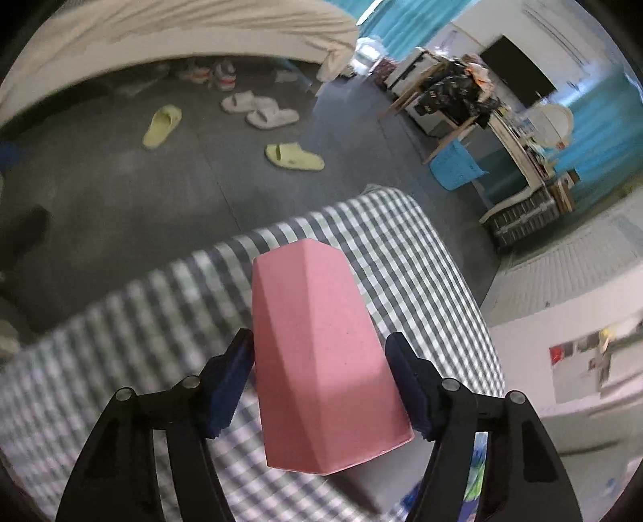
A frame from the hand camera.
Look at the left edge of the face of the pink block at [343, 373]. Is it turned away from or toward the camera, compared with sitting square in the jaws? Toward the camera.
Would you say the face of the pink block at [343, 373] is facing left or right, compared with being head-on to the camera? Right.
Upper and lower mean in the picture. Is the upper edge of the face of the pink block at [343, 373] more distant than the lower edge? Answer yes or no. Yes.
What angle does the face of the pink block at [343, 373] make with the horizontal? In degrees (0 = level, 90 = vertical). 22 degrees.
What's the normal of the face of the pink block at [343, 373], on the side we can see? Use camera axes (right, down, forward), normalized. (0.30, -0.68, -0.67)
